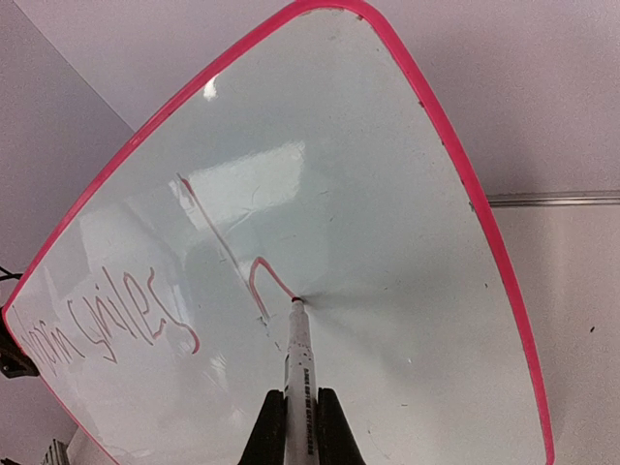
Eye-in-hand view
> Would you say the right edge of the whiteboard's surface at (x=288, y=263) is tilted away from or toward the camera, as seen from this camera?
Toward
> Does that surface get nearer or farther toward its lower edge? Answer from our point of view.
Farther
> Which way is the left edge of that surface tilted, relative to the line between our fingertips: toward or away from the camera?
Away
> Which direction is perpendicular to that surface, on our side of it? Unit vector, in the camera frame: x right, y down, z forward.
[-0.23, 0.33, -0.92]
